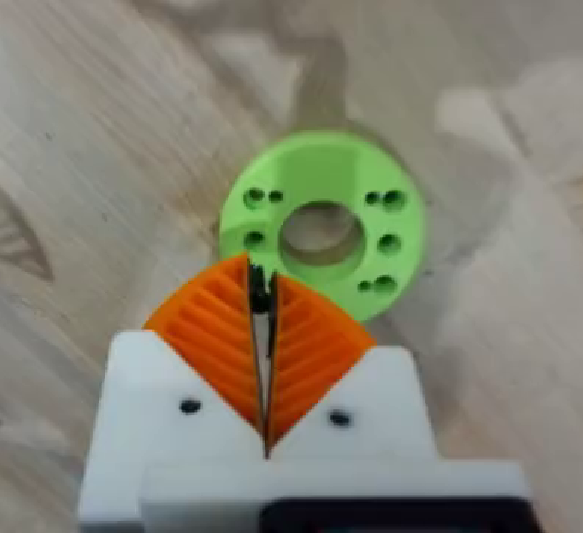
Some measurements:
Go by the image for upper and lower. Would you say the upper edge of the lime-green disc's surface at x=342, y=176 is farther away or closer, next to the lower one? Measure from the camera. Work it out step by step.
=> Normal (right, down, forward): x=-0.01, y=0.39, z=-0.92
Result: closer
